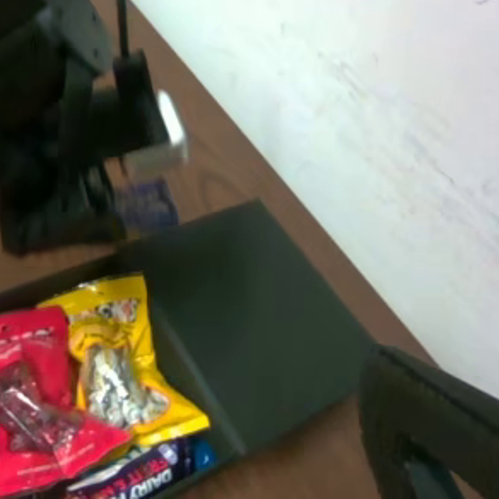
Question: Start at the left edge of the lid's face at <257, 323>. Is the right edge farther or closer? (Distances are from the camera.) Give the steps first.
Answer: Normal (right, down, forward): x=0.40, y=-0.55, z=-0.73
Result: farther

